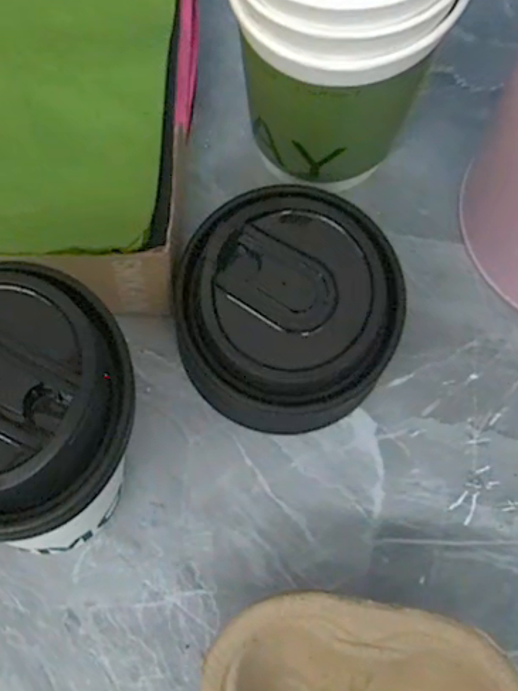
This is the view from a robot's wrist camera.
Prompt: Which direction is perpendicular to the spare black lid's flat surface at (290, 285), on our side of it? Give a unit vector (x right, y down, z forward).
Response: (0.05, -0.22, -0.97)

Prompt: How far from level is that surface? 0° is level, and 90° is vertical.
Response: 9 degrees

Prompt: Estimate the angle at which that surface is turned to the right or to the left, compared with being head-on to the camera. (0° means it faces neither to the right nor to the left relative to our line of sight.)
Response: 5 degrees to the right

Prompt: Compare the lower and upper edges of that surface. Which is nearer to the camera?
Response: the lower edge

